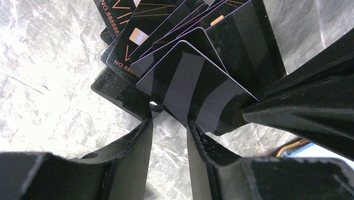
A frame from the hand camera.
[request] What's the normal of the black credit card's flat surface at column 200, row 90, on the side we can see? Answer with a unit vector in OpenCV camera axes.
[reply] x=-0.10, y=0.66, z=-0.75
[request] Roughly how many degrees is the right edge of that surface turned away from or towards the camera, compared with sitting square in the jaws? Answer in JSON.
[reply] {"direction": "towards", "degrees": 5}
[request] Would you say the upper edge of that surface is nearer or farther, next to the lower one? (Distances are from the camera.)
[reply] Nearer.
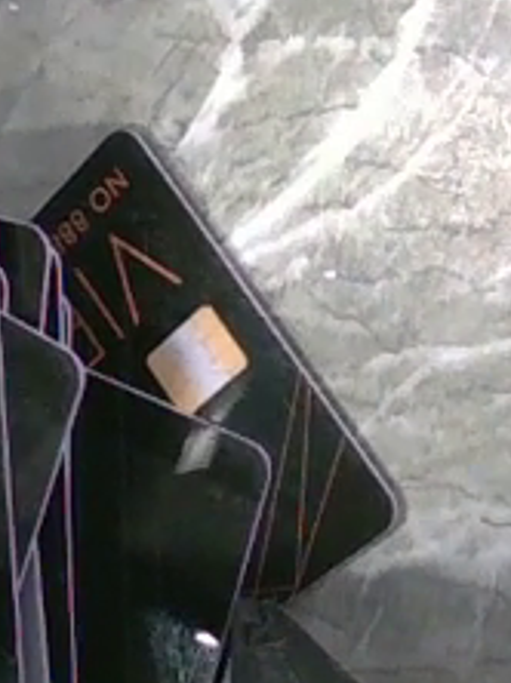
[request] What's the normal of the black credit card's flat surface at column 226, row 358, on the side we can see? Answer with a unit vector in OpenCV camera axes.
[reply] x=-0.43, y=0.08, z=-0.90
